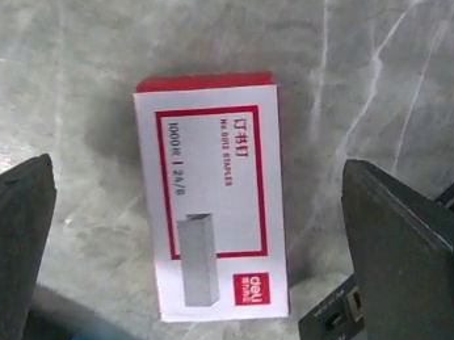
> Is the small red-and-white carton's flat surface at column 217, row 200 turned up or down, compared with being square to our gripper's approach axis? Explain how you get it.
Normal (right, down, forward): (-0.04, 0.35, -0.94)
Fingers: (0.00, -0.84, 0.55)
Result: Up
